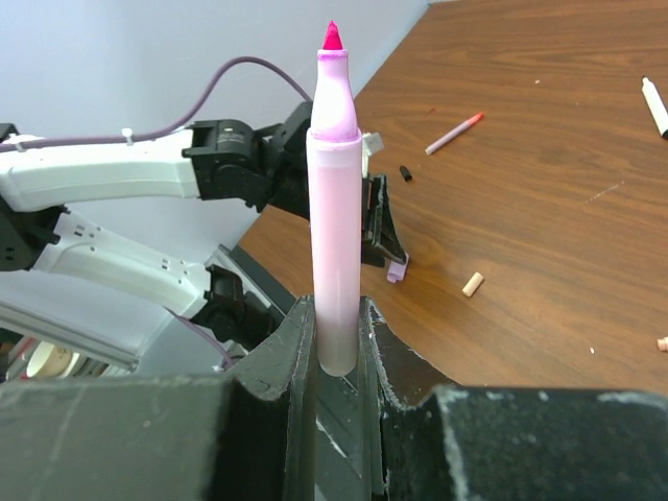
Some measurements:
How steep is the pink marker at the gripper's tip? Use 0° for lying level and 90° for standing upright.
49°

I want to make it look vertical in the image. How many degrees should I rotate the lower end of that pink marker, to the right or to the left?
0°

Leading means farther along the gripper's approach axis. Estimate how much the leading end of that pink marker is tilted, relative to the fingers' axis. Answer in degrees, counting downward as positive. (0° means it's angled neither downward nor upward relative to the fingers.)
-69

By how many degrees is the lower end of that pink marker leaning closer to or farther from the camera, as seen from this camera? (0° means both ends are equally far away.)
farther from the camera by 27°

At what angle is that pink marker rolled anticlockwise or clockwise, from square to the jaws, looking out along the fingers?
0°

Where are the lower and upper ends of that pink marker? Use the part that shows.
(336, 376) and (333, 22)

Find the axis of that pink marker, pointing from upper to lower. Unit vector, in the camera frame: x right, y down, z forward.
(0.01, 0.88, 0.47)

